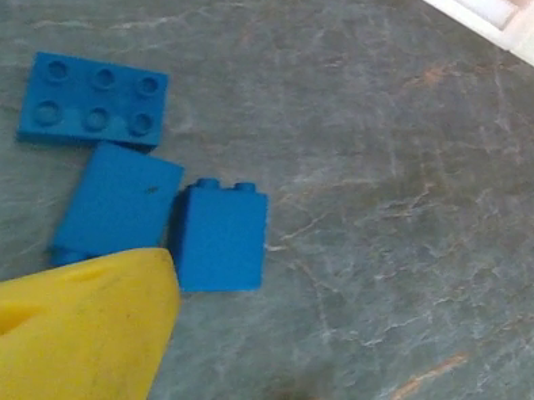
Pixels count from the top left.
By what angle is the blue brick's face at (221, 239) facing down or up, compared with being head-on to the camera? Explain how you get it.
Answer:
Normal (right, down, forward): x=0.38, y=-0.12, z=-0.92
Result: 4° up.
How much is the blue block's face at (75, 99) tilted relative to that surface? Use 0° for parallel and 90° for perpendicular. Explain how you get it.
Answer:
Normal (right, down, forward): x=0.36, y=-0.06, z=-0.93
Other normal: x=0.38, y=-0.12, z=-0.92
Result: 3°.
